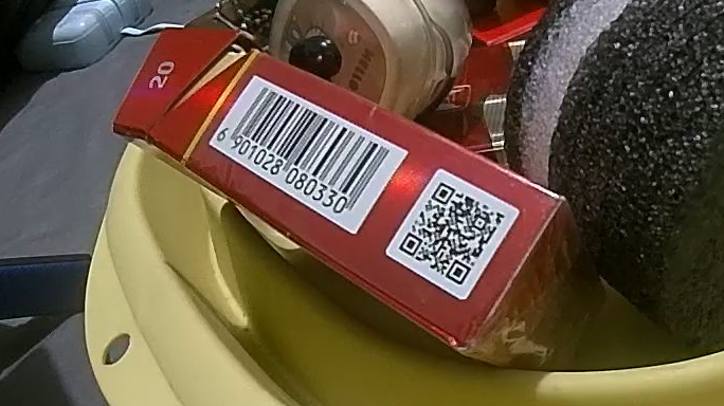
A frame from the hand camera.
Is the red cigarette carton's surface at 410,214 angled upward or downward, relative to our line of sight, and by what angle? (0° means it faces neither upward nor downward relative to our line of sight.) Upward by 19 degrees.
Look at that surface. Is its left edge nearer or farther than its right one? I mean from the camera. Farther.
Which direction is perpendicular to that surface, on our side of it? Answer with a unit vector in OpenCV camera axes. [-0.36, -0.32, -0.88]
